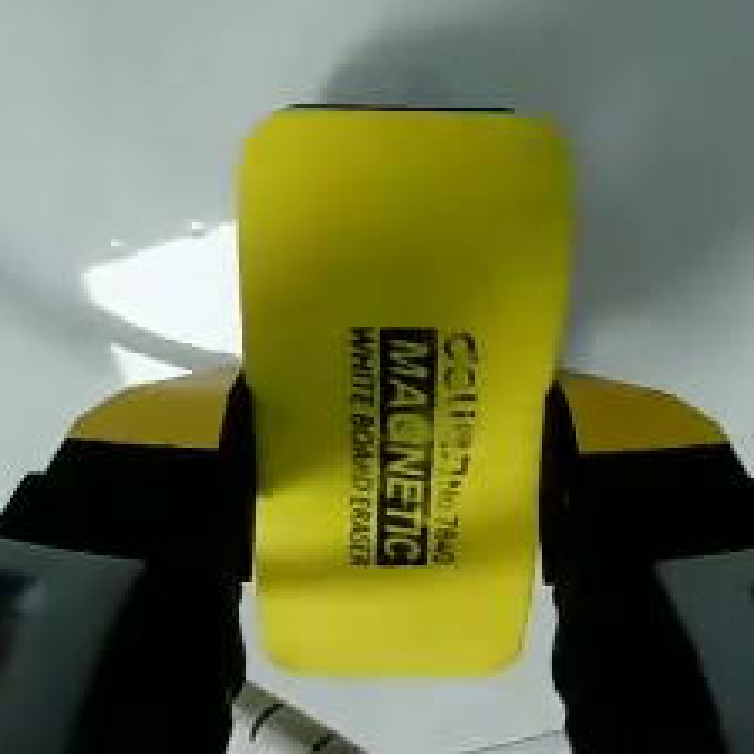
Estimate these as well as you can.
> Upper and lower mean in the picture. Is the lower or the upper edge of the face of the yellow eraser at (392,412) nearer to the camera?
upper
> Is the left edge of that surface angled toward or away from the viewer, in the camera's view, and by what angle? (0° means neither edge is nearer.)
1 degree toward
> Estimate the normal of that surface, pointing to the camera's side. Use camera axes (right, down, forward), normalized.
x=-0.01, y=0.35, z=-0.94
